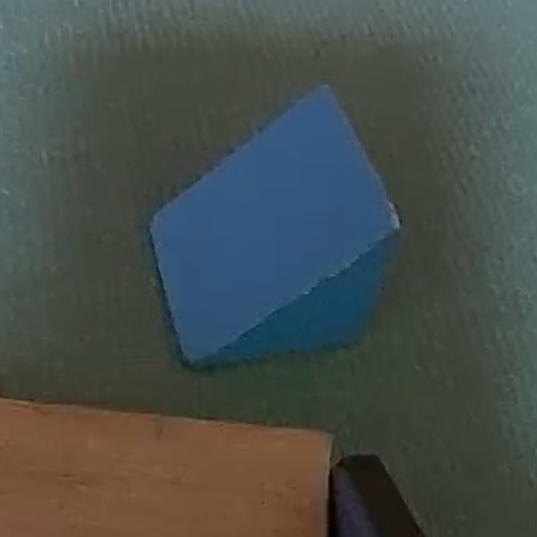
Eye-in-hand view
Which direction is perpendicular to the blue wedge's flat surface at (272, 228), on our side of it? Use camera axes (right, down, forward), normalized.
(-0.58, -0.32, -0.75)
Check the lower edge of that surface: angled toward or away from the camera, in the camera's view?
Toward
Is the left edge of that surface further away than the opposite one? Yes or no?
Yes
